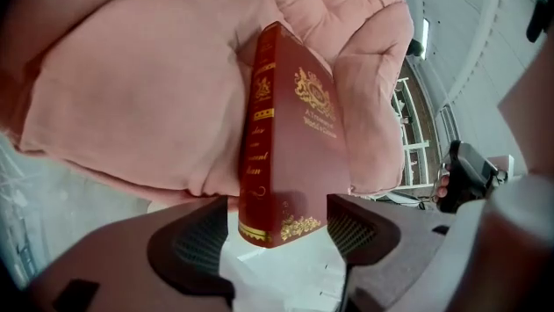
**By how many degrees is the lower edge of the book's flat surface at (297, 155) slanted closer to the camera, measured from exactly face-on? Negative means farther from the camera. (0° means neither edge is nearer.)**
8

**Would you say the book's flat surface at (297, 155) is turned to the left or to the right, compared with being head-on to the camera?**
right

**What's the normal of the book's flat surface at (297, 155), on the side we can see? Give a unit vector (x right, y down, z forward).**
[0.70, -0.07, -0.71]

